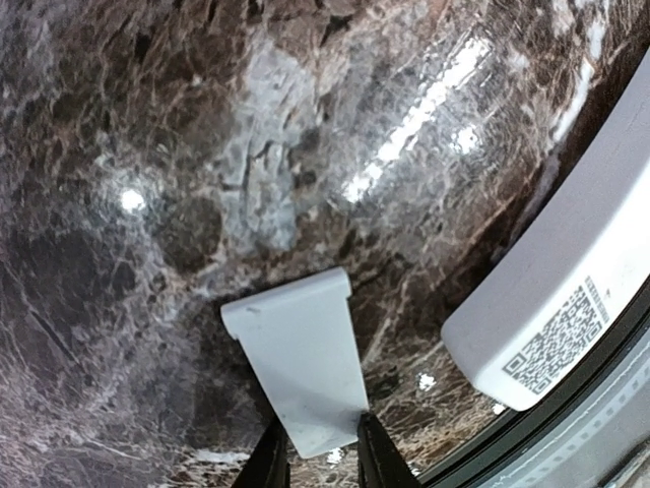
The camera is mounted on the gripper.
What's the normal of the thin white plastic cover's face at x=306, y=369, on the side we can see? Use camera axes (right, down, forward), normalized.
x=0.22, y=0.39, z=-0.90
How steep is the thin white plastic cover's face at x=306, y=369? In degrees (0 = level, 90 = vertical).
3°
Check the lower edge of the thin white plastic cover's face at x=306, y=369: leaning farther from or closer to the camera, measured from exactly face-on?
Farther from the camera
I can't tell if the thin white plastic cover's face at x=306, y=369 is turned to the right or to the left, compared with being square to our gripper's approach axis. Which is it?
To the right
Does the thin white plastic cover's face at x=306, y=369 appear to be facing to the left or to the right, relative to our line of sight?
To the right
